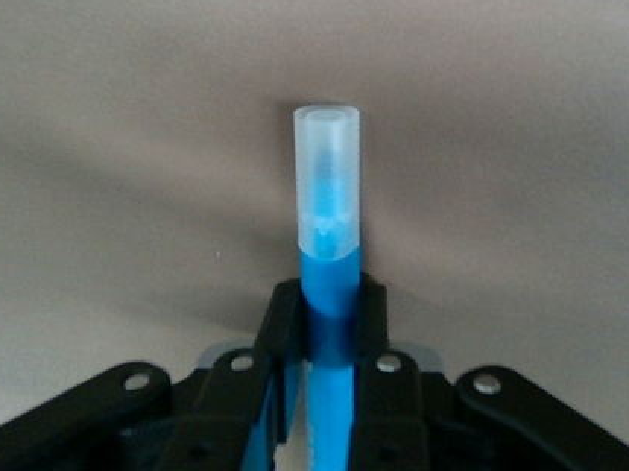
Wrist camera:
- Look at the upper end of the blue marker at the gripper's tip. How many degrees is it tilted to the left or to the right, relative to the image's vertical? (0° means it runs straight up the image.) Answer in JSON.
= {"direction": "left", "degrees": 1}
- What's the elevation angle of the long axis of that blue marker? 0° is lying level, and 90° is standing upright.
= 0 deg.
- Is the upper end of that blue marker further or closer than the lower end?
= Closer.
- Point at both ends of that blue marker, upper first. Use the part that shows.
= (327, 105) and (333, 470)
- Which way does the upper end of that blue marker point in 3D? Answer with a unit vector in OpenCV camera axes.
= x=-0.03, y=-0.89, z=-0.45
